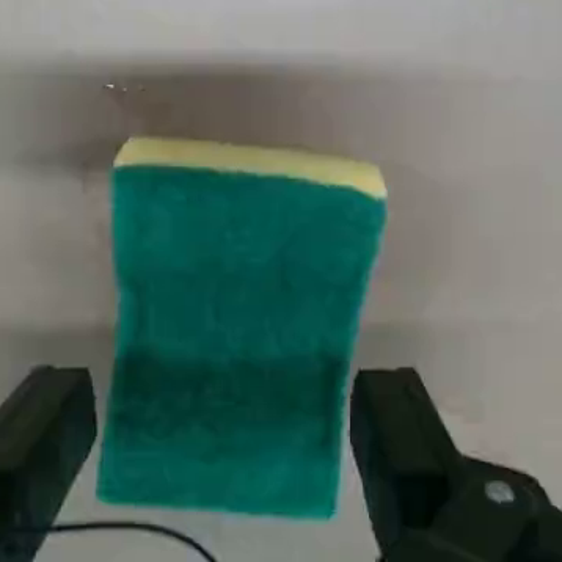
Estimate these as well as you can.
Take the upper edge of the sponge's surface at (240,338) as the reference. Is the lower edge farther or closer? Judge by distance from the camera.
Farther

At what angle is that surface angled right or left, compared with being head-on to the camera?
0°

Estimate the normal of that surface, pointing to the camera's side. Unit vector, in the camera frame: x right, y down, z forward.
(0.07, 0.43, -0.90)

